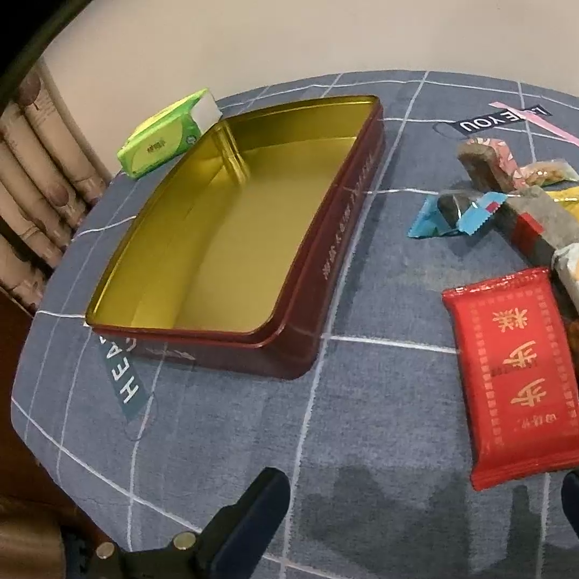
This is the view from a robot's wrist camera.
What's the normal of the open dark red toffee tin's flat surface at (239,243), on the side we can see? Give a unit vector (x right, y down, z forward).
(-0.35, -0.55, -0.76)
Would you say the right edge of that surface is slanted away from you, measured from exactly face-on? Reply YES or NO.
NO
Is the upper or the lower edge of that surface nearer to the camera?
the lower edge
